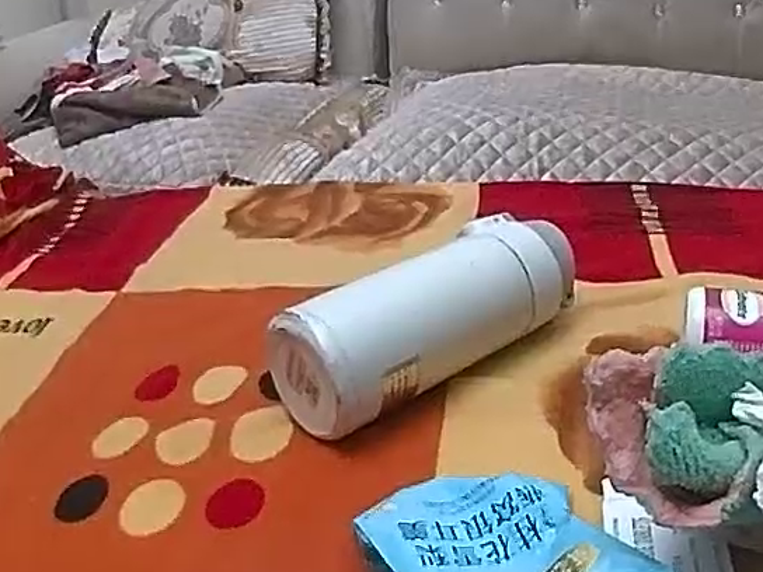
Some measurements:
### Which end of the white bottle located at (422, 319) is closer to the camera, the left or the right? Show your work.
Ends: left (278, 397); right (569, 244)
Axis, right to left (right, down, forward): [-0.76, 0.36, -0.54]
Result: Left

